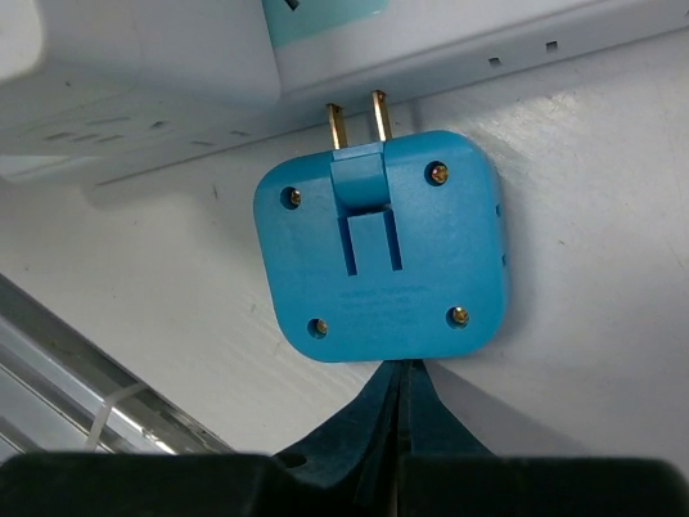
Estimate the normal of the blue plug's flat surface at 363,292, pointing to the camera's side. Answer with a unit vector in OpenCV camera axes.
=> x=-0.39, y=0.20, z=-0.90
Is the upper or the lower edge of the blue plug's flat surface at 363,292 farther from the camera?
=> The lower edge.
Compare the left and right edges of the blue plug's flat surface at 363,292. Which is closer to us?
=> The right edge.
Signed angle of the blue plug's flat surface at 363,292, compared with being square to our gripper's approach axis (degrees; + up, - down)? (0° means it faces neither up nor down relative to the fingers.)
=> 33
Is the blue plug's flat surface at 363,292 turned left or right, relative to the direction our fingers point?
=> Left.
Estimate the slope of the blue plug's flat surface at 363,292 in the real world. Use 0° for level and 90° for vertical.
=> 8 degrees.
